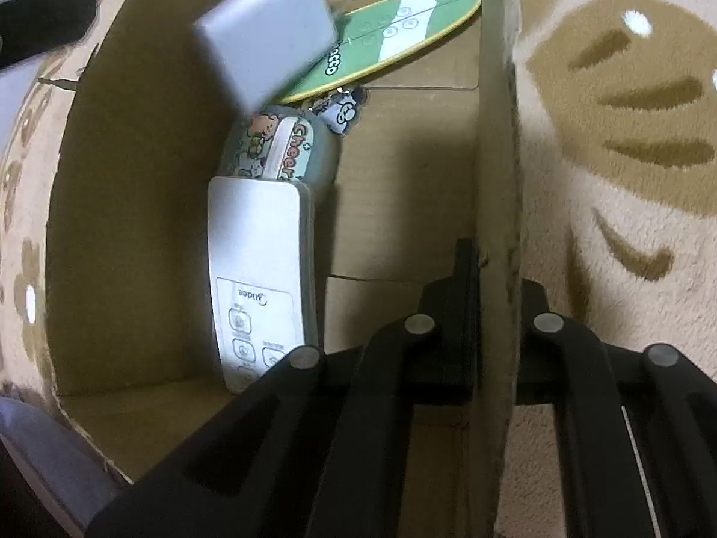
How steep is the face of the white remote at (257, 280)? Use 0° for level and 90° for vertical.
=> 18 deg
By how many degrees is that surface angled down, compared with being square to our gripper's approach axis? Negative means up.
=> -19
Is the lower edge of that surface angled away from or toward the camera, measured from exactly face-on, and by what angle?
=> 17 deg away from the camera
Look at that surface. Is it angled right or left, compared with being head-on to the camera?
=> left
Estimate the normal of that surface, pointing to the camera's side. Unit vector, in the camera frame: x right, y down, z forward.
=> (-0.25, 0.23, -0.94)
